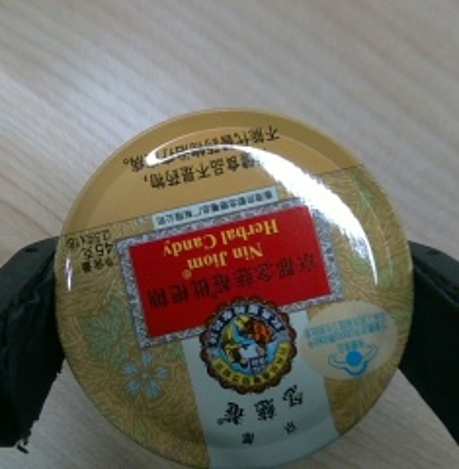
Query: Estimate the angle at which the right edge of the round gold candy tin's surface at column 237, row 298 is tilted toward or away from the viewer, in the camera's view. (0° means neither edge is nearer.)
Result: 7° away
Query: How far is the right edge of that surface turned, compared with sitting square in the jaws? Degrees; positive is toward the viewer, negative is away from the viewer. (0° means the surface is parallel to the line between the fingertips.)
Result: 1
